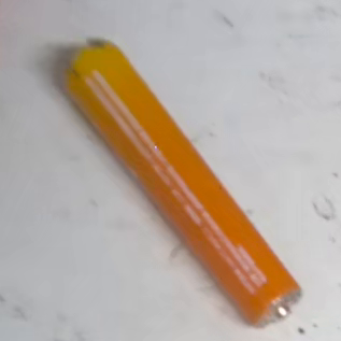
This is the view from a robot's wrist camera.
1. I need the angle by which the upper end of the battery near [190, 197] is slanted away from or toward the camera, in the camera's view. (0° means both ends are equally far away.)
Away by 19°
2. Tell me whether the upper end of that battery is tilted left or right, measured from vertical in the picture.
Left
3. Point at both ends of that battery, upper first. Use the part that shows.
[78, 50] and [281, 318]
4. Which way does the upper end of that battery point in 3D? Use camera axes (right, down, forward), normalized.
x=-0.57, y=-0.74, z=0.35
